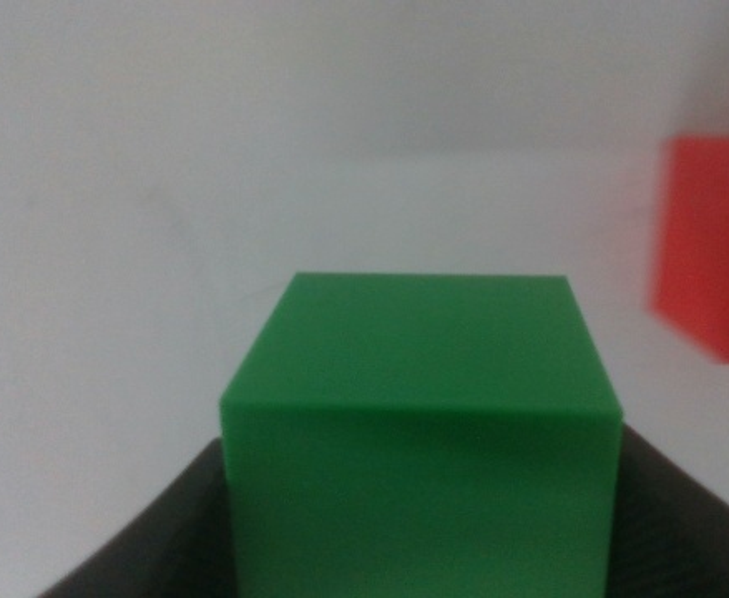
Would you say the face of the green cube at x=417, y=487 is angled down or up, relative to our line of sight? down
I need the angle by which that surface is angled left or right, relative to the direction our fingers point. 0°
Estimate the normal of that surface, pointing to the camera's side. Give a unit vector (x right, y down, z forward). [-0.05, 0.22, -0.97]
